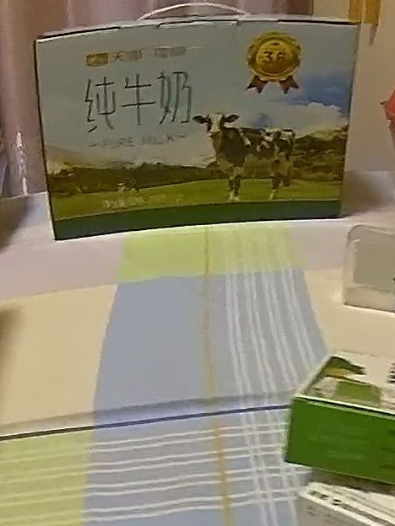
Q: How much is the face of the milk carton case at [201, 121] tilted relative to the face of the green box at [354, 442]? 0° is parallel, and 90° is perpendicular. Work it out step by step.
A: Normal (right, down, forward): x=0.08, y=0.41, z=-0.91
Other normal: x=-0.33, y=0.06, z=-0.94
Result: 31°
